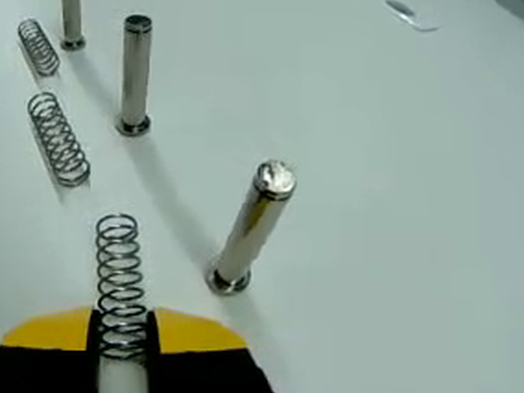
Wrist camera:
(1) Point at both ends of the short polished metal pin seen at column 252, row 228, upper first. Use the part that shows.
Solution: column 282, row 162 and column 219, row 292
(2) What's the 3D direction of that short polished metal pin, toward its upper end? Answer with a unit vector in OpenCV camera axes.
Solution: [0.28, -0.63, -0.73]
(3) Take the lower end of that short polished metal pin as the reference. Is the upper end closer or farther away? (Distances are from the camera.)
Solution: closer
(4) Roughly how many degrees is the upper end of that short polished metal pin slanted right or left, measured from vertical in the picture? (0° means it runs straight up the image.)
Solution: 26° right
